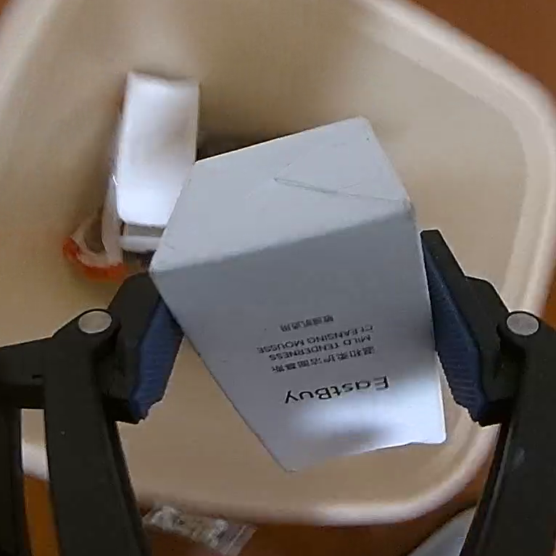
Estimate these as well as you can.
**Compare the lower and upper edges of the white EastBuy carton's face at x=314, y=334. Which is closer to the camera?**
Upper.

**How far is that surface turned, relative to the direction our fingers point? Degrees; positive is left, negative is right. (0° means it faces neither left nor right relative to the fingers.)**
-1

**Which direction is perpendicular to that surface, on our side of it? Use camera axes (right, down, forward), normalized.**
x=-0.01, y=0.57, z=-0.82

